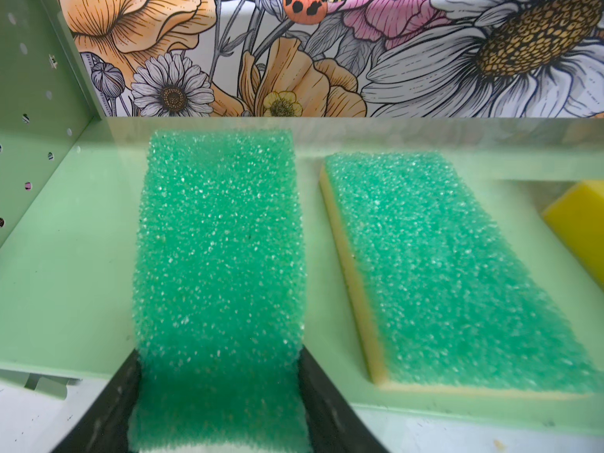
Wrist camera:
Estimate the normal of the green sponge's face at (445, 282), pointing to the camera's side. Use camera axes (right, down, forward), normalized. [0.16, -0.61, -0.78]
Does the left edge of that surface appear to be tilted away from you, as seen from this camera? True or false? false
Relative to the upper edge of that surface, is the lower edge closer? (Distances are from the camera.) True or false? true
